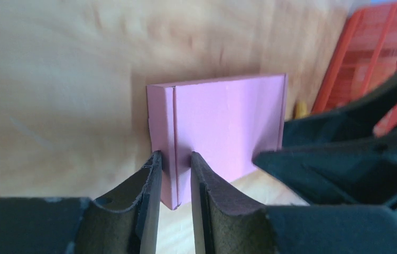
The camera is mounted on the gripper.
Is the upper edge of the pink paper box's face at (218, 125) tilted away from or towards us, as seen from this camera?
towards
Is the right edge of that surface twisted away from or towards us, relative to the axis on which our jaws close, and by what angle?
36 degrees away
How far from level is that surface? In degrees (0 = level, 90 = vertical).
9 degrees
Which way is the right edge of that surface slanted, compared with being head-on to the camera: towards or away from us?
away
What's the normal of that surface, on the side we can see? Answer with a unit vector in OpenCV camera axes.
x=0.66, y=0.21, z=-0.72
